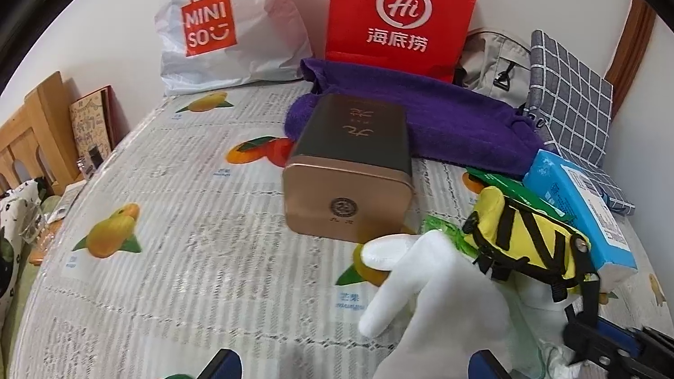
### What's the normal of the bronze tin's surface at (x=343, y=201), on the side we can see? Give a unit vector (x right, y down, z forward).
[-0.13, 0.62, -0.78]

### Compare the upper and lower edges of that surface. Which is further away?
lower

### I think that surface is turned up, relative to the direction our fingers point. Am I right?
no

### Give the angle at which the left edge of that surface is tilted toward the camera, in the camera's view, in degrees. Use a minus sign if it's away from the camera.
-8

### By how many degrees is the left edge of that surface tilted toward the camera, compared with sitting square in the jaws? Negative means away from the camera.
-5

